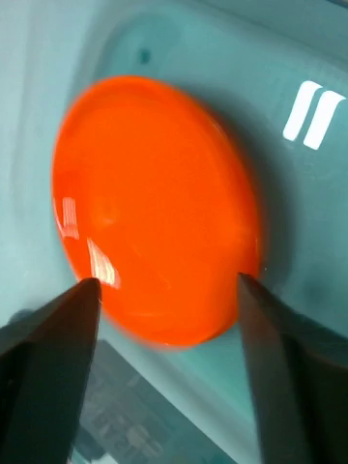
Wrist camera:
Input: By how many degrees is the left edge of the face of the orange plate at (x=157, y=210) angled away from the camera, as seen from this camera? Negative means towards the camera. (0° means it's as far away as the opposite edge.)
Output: 40
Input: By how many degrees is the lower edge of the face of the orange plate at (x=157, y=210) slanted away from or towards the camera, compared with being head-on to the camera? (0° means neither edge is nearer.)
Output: away by 15°
